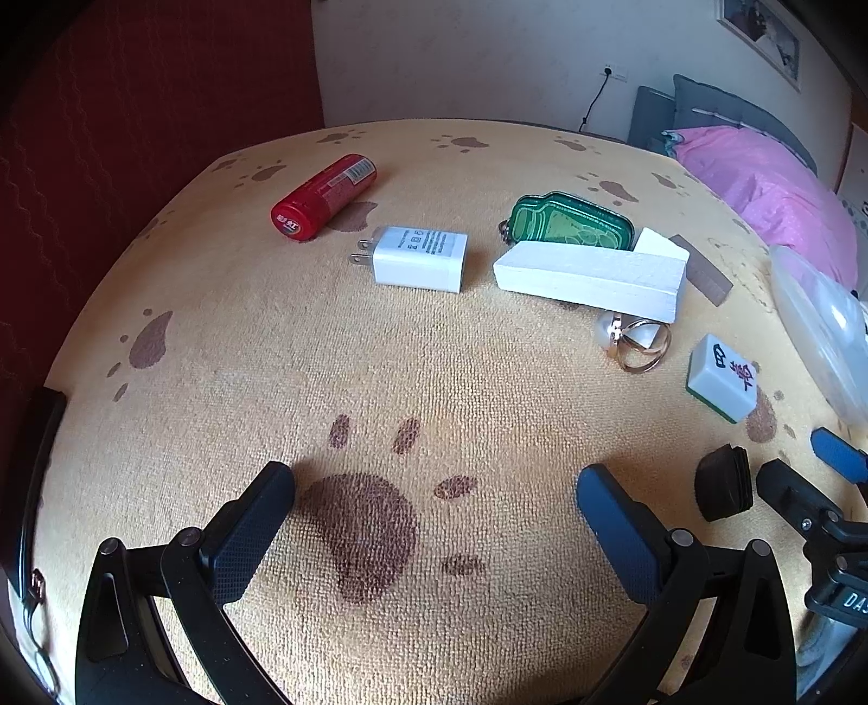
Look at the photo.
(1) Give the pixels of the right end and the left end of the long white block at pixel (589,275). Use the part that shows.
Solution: (682,295) and (494,263)
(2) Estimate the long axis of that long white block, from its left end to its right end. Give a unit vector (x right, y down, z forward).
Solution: (0.70, 0.24, -0.67)
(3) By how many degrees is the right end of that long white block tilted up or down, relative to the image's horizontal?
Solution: down by 10°
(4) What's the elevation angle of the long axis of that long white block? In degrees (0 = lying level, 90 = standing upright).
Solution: 23°
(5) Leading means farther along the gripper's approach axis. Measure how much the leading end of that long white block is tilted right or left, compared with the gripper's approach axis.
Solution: left by 44°
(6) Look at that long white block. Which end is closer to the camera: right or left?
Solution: right
